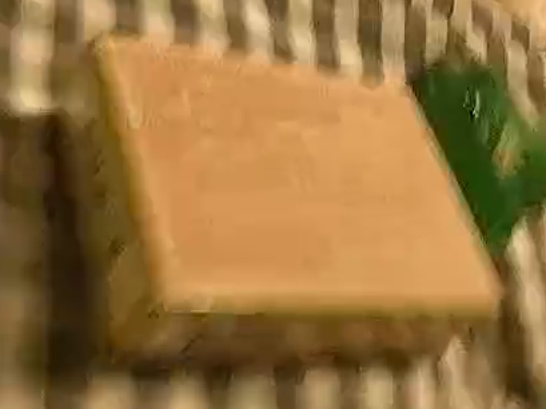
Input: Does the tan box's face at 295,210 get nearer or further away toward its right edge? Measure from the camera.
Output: Further away
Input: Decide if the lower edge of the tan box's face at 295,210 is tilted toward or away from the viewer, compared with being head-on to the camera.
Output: Toward
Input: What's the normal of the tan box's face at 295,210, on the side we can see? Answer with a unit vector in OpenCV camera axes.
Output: [0.50, -0.55, -0.67]
